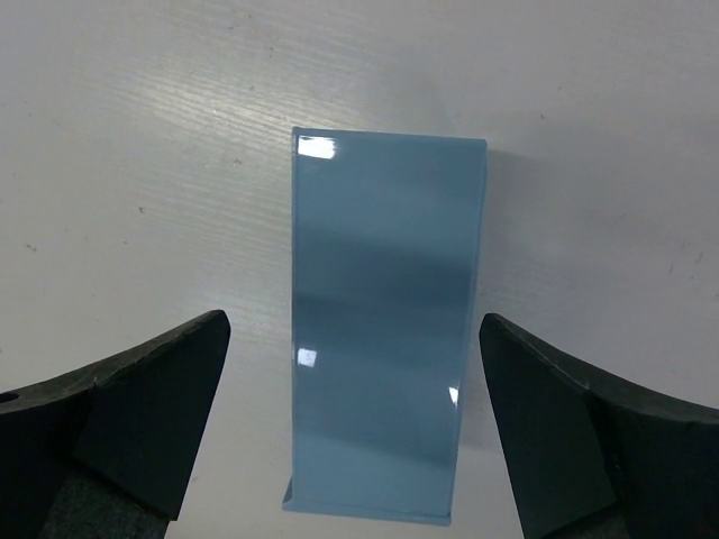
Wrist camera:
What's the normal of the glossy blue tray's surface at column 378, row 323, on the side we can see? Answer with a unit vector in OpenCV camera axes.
[-0.10, 0.25, -0.96]
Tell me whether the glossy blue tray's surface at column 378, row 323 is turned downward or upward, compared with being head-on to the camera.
Down
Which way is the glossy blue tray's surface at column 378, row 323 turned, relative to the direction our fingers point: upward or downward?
Up
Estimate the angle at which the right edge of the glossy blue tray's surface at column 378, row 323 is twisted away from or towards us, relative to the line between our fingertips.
4° towards
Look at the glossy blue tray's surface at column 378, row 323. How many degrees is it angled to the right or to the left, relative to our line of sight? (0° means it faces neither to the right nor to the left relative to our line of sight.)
4° left
